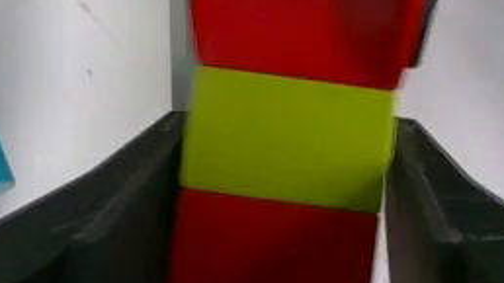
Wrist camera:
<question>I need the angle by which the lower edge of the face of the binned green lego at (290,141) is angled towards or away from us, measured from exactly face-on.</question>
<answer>away by 9°</answer>
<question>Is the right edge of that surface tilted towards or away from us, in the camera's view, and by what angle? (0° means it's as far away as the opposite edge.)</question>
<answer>towards by 4°</answer>
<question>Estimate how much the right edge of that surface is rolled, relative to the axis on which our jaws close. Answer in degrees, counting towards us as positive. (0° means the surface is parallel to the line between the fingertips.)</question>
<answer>2</answer>
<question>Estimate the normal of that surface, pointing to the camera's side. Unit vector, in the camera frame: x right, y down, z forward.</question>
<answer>[-0.12, 0.15, -0.98]</answer>
